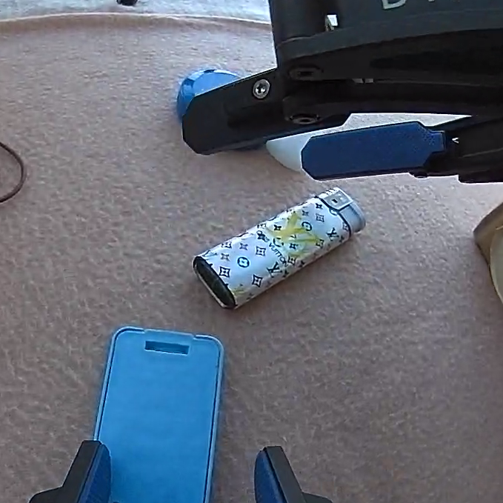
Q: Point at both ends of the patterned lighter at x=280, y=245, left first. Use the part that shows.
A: x=204, y=288 and x=356, y=203
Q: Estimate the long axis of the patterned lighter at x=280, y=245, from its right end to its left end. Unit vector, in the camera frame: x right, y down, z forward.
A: x=-0.71, y=0.39, z=-0.58
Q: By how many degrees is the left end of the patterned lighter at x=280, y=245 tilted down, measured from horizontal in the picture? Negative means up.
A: 29
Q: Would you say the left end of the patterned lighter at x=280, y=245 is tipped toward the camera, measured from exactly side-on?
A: Yep.
